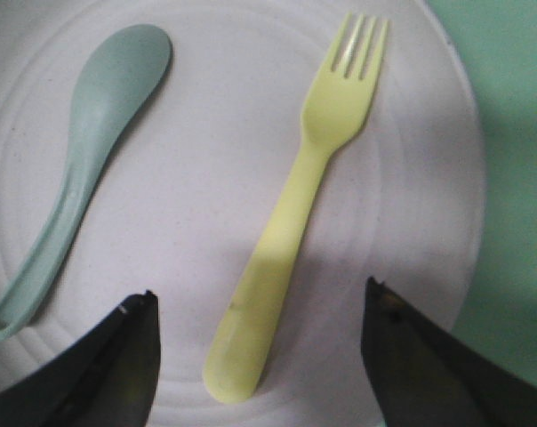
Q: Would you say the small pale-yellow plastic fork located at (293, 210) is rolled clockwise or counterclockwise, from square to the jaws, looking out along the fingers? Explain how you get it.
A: Ends: upper (369, 15); lower (219, 401)
Axis, lower to upper (right, down, forward): [0.36, -0.92, 0.11]
Fingers: [-0.03, -0.37, 0.93]
Result: clockwise
